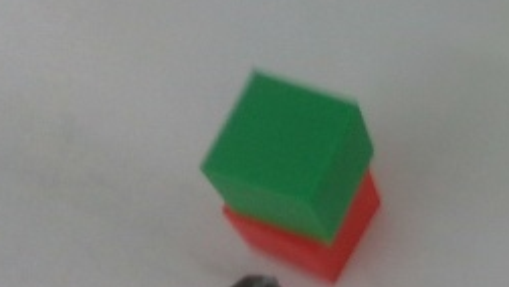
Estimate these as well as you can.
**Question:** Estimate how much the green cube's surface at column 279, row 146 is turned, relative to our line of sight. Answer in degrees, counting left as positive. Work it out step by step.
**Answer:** Normal (right, down, forward): [-0.22, -0.41, -0.88]
Result: 13

